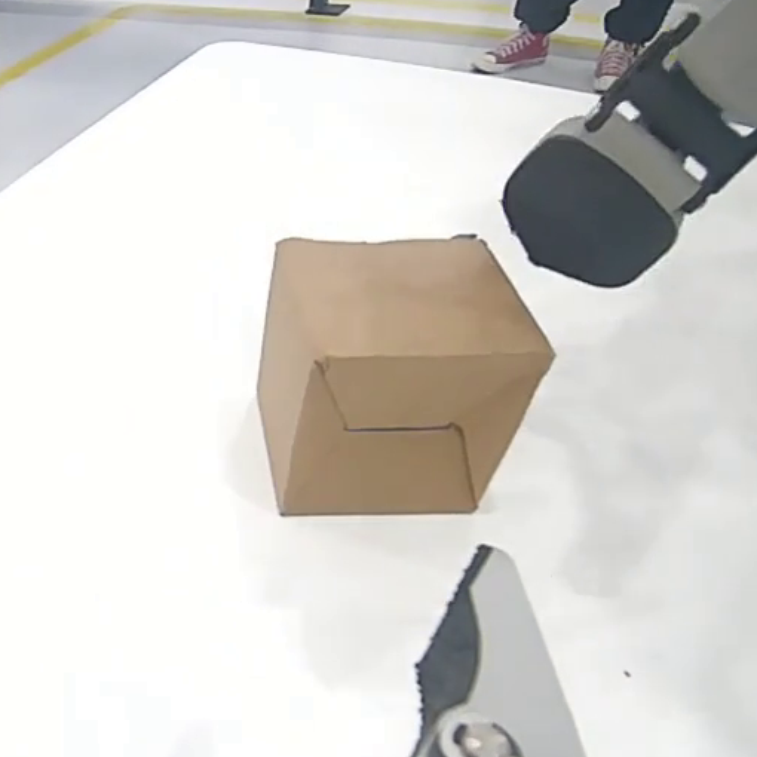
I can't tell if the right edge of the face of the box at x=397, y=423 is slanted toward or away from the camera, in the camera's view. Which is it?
away
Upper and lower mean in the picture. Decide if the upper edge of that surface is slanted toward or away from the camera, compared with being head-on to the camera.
toward
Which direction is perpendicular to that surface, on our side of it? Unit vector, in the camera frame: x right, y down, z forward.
[0.22, 0.61, -0.76]
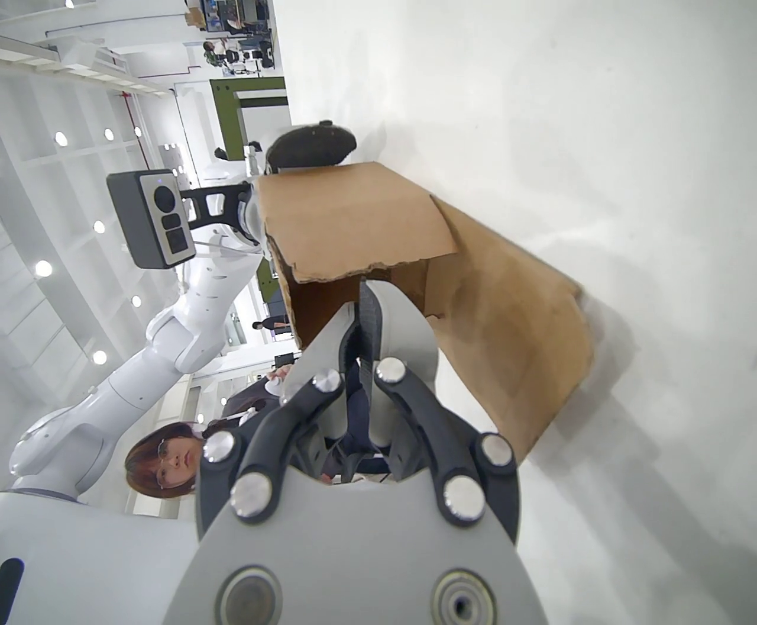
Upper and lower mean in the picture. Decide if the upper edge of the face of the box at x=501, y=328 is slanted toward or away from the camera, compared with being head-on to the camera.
toward
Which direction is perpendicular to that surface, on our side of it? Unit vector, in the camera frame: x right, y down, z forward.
[-0.94, 0.19, -0.27]
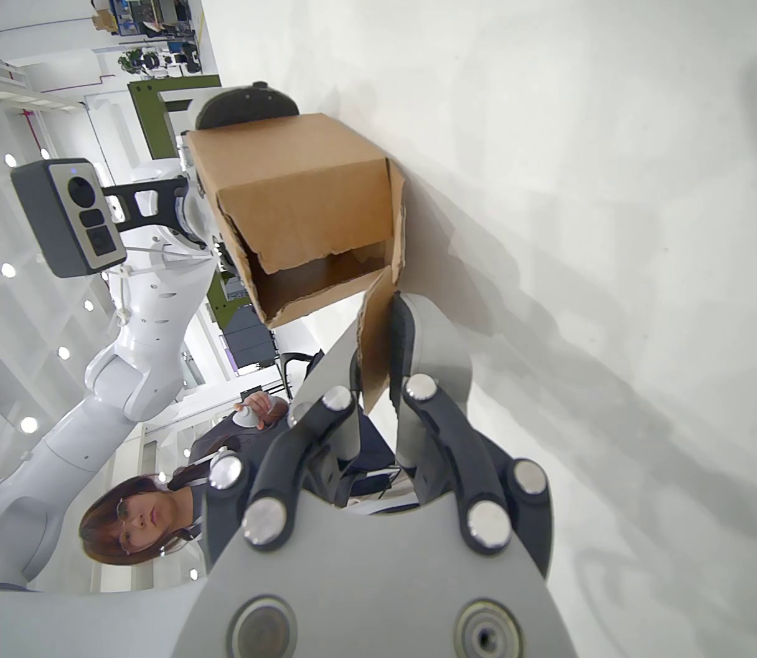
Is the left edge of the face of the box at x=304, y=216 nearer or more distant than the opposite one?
nearer
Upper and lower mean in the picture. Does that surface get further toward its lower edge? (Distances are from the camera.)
yes
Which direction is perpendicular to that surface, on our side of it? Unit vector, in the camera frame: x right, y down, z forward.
[0.44, 0.50, -0.74]
